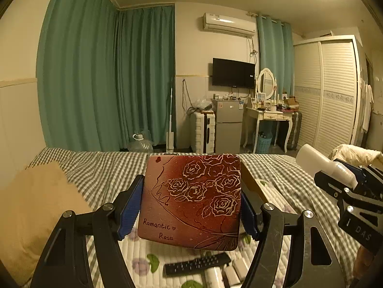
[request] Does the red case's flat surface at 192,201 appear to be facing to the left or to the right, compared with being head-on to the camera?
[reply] Left
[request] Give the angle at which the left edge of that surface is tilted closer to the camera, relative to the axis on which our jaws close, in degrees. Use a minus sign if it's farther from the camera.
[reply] -12
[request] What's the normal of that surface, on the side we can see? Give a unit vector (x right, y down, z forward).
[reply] (-0.18, -0.43, -0.89)
